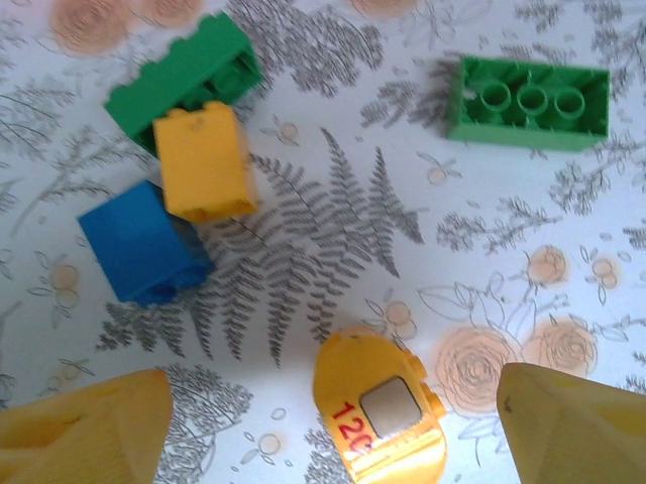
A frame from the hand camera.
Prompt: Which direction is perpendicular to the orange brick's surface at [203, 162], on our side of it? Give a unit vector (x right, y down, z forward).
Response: [0.01, -0.10, -1.00]

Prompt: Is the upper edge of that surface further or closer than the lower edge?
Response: further

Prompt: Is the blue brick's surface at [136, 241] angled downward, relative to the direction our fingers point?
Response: nope

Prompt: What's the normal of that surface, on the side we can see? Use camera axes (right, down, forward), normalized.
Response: [0.00, -0.09, -1.00]

